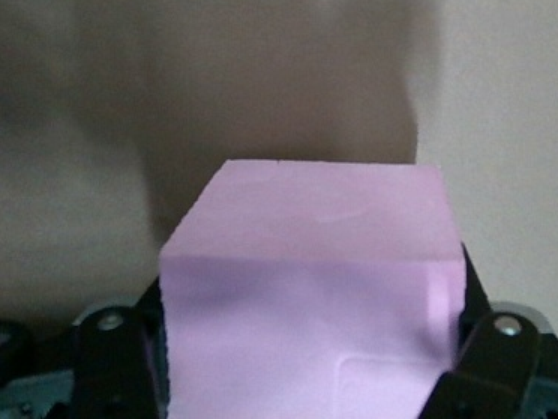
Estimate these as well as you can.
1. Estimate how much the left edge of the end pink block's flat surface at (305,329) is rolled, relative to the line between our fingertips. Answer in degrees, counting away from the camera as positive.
0
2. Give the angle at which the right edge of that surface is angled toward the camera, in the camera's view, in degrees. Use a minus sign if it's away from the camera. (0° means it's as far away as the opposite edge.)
6
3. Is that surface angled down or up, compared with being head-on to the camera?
down
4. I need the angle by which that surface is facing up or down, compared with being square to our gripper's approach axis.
5° down
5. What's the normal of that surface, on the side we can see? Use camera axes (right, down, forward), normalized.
(-0.13, 0.41, -0.90)
